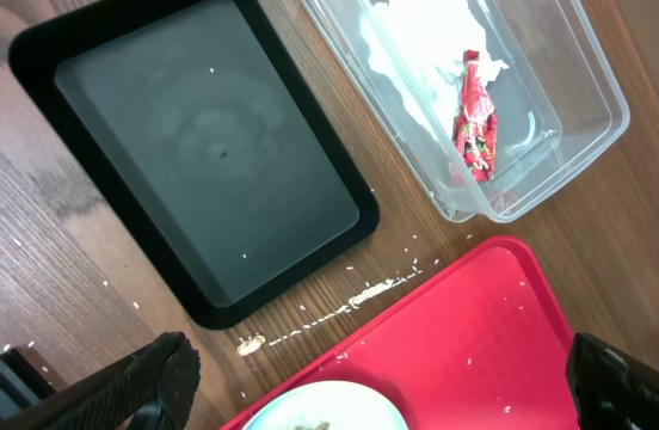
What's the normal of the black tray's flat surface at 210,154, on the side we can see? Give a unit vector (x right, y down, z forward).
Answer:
(0.16, 0.00, -0.99)
